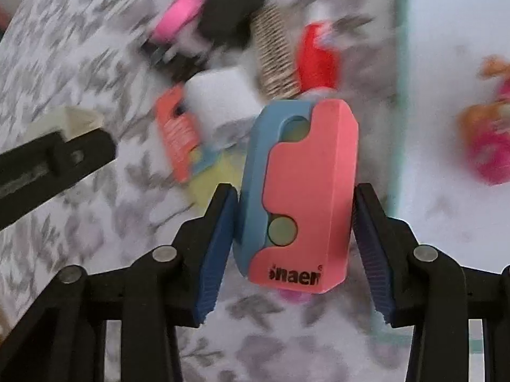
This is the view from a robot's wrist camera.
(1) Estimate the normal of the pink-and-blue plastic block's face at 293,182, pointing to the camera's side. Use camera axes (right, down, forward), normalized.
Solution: (-0.31, -0.09, -0.95)
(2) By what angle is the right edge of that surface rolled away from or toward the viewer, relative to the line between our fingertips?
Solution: 12° toward
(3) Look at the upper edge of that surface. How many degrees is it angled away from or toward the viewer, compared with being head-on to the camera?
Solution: 7° away
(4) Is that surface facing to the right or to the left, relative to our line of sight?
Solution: left
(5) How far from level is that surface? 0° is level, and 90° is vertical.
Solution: 9°
